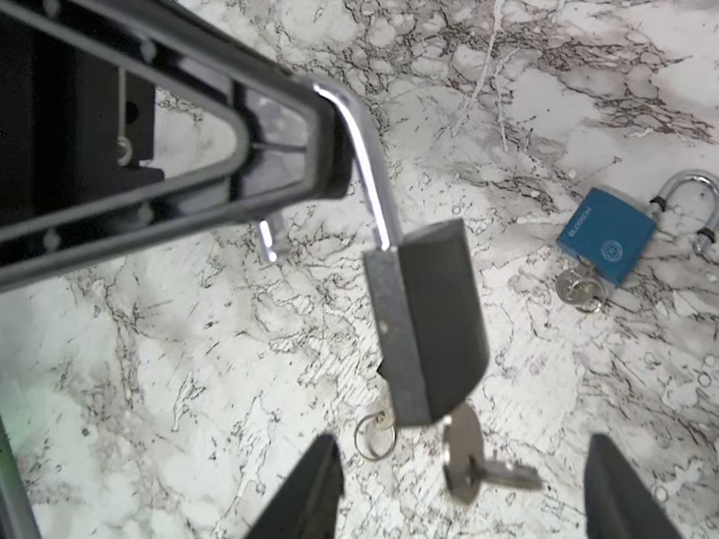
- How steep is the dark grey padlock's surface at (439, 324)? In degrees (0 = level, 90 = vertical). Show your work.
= Normal (right, down, forward): x=0.61, y=-0.01, z=-0.79
Up: x=-0.49, y=-0.36, z=-0.79
Result: 70 deg
